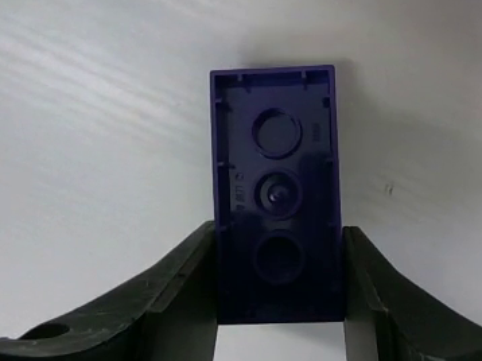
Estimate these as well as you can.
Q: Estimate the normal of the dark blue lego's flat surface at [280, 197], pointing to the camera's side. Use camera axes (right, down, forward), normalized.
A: [-0.12, -0.07, -0.99]
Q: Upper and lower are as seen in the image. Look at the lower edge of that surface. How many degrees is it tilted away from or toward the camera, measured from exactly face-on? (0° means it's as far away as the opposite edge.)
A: Toward the camera by 2 deg
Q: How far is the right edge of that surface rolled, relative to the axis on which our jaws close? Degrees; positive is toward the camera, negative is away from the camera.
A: 0
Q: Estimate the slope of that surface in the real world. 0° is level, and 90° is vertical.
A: 32 deg
